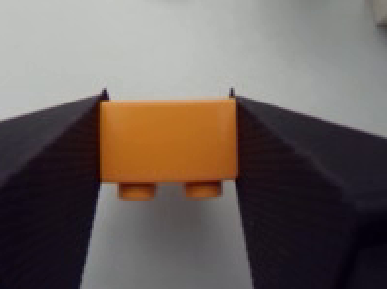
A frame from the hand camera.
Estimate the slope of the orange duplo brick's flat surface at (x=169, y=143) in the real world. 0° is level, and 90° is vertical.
11 degrees
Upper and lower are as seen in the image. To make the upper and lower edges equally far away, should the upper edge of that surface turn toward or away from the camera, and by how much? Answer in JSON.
{"turn": "away", "degrees": 5}
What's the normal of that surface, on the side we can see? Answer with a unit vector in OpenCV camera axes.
x=0.04, y=0.08, z=-1.00
